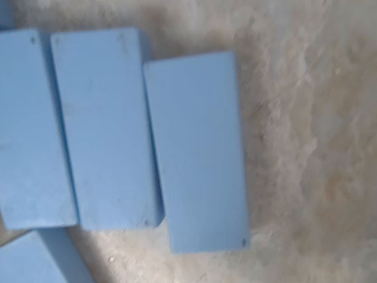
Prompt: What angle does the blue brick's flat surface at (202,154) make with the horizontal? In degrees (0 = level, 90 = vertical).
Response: 1°.

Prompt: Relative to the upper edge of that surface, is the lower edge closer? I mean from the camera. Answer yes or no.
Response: No.

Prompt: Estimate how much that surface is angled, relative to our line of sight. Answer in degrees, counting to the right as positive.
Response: -7

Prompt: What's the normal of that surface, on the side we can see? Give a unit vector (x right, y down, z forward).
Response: (-0.16, 0.11, -0.98)

